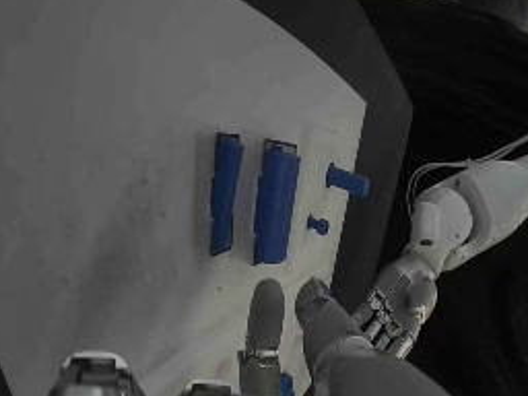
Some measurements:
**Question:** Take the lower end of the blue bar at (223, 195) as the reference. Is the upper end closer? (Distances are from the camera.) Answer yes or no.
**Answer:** Yes

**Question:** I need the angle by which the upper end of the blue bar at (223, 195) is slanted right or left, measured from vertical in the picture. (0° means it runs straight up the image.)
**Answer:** 6° right

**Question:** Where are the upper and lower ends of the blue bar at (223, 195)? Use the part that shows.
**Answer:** (230, 134) and (218, 255)

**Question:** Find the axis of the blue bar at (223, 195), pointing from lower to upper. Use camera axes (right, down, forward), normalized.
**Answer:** [0.17, -0.96, -0.23]

